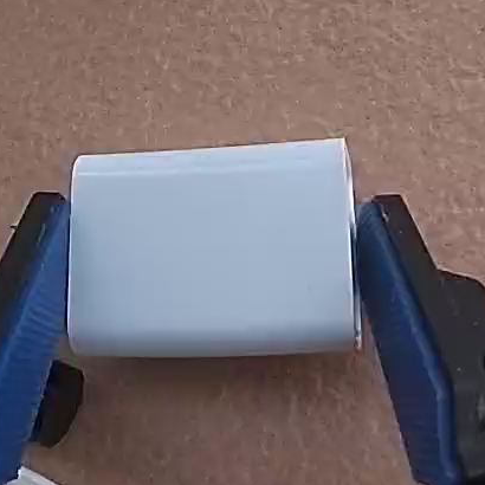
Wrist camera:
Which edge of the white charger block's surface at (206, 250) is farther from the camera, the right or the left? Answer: left
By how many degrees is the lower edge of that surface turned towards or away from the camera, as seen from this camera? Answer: 7 degrees towards
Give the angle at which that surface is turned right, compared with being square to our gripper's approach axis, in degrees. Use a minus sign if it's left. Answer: -10
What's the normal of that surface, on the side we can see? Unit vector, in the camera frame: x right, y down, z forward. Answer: x=-0.10, y=-0.13, z=-0.99
